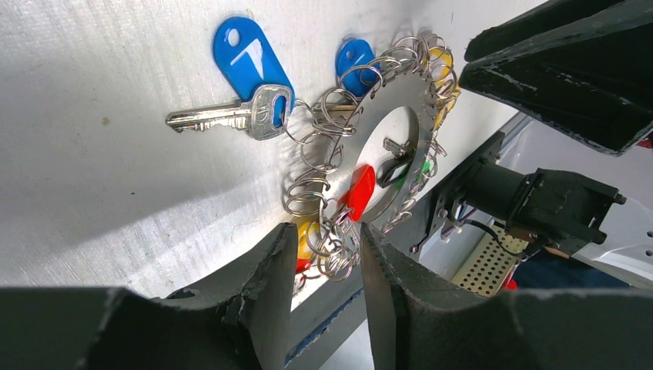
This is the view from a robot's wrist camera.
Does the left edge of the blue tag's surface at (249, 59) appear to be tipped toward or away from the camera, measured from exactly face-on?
toward
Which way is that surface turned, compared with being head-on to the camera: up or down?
down
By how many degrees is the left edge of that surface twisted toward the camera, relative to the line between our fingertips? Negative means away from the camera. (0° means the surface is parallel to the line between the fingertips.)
44
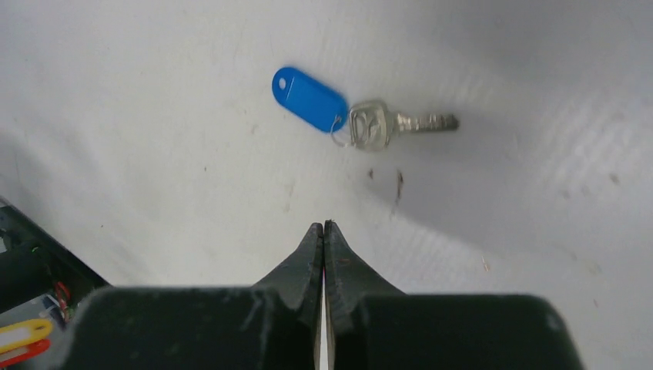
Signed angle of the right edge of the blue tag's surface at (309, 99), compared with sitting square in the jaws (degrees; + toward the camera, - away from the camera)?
28
